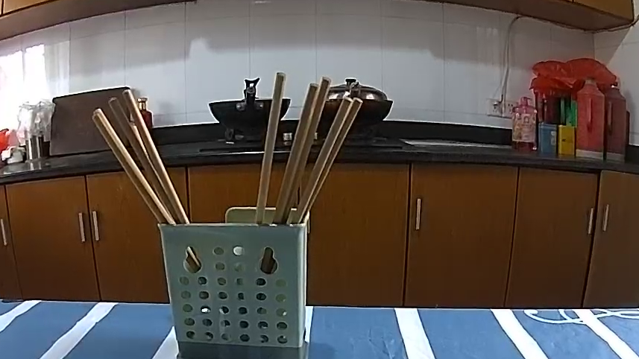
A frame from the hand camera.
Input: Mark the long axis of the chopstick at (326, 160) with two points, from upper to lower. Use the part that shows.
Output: (354, 97) and (299, 224)
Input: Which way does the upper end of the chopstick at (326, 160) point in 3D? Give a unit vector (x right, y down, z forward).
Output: (0.35, -0.81, -0.47)
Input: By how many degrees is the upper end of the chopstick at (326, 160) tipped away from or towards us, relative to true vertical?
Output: 23 degrees towards.
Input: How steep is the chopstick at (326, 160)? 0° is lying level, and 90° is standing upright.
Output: 60 degrees.
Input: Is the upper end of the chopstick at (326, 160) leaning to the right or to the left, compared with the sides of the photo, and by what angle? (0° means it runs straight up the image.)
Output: 23 degrees right.
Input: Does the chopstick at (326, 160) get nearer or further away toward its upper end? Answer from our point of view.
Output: Nearer.
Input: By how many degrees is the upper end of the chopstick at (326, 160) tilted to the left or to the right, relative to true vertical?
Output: 22 degrees right.
